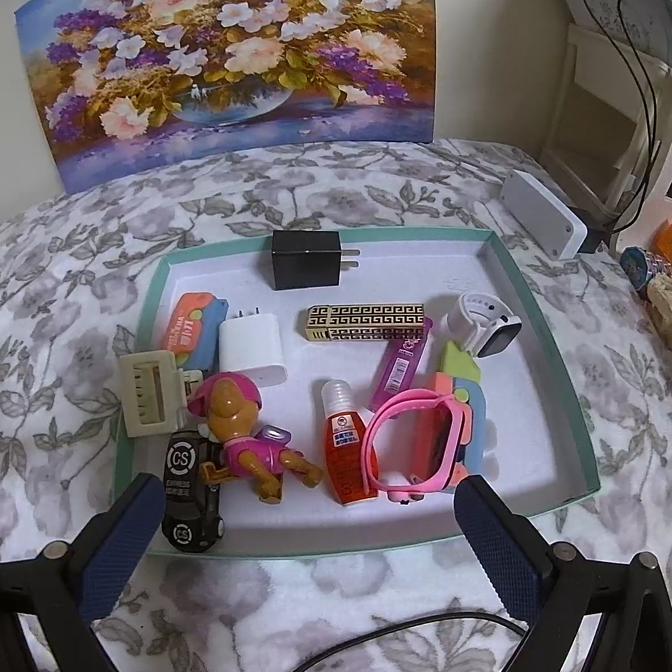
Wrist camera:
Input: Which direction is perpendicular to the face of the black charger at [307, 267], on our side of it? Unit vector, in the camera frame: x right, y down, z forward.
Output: x=0.10, y=0.79, z=-0.60
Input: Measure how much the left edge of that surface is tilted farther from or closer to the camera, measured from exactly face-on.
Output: 4 degrees closer
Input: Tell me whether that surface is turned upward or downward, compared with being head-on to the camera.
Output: down
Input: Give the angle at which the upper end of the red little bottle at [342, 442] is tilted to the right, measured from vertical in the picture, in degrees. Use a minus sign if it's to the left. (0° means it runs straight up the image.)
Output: -4
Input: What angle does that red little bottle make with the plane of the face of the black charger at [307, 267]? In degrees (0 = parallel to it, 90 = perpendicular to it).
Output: 88 degrees
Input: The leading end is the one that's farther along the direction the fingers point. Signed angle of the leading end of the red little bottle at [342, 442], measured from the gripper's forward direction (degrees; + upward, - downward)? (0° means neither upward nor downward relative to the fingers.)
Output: 45
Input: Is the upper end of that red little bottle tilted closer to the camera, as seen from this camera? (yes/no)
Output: no
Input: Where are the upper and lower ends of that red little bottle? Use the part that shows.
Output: [337, 379] and [346, 505]
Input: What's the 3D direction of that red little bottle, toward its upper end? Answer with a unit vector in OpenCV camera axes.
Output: x=-0.08, y=-0.81, z=0.58
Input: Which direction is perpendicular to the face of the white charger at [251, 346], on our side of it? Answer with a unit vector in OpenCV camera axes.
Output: x=0.04, y=-0.58, z=-0.82
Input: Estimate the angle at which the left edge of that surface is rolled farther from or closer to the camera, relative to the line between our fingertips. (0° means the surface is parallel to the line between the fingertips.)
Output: 2 degrees farther
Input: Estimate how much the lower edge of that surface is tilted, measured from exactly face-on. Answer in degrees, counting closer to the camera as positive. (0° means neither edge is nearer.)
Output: 34
